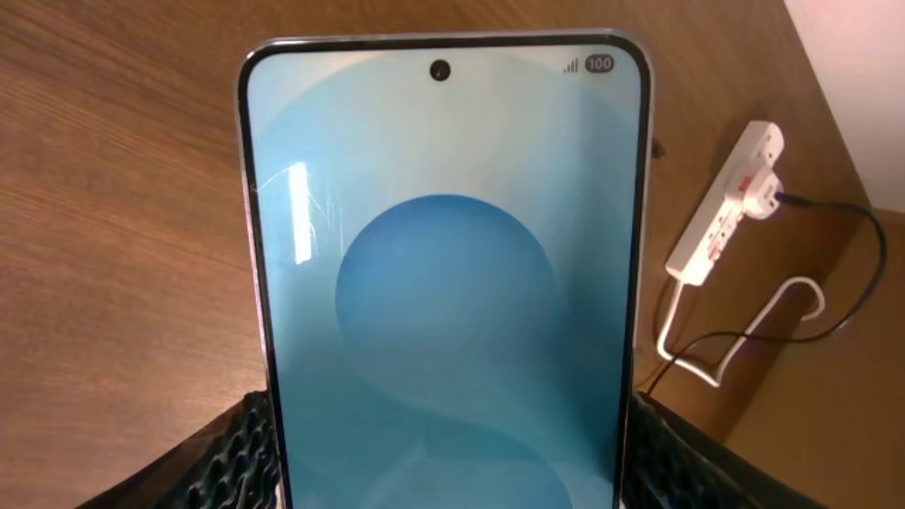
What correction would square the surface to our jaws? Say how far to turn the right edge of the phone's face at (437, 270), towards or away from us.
0°

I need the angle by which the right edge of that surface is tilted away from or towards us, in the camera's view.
towards by 2°

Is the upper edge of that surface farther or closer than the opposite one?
closer

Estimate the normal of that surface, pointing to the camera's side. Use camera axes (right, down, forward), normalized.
[-0.01, 0.20, -0.98]

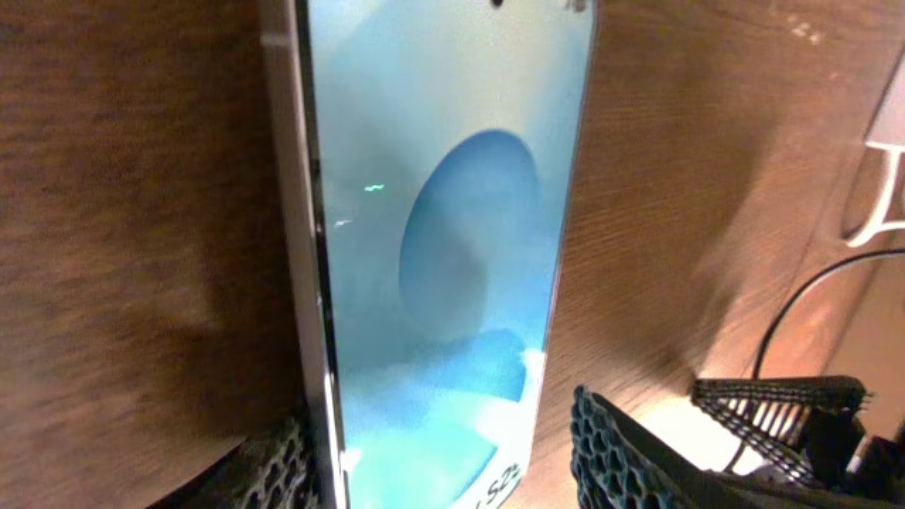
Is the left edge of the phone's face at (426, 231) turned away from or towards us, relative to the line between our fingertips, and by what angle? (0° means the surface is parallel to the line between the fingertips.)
towards by 41°

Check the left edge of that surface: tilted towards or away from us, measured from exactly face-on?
towards

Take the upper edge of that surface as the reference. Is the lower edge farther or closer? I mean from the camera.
farther

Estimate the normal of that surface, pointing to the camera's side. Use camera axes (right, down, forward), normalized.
[0.66, 0.32, -0.68]

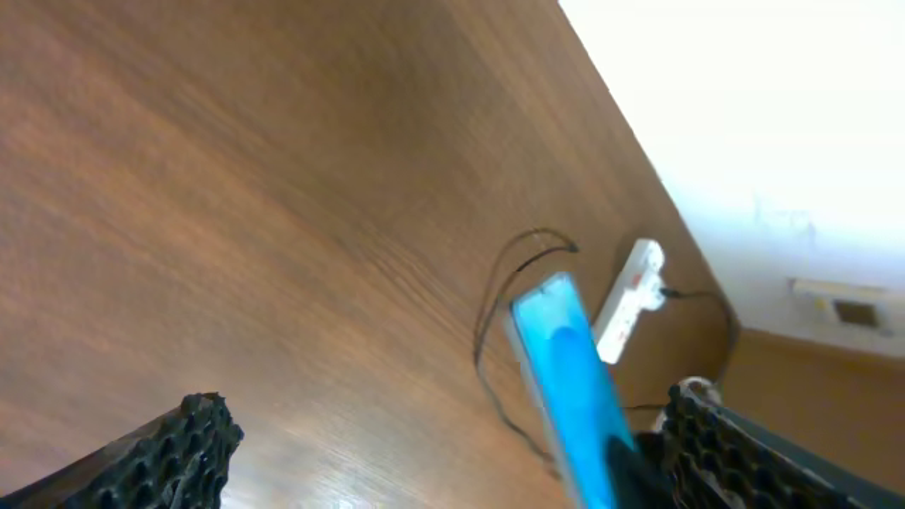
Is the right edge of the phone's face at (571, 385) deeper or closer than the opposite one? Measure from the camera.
deeper

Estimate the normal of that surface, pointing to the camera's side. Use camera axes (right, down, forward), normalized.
[0.58, -0.25, -0.77]

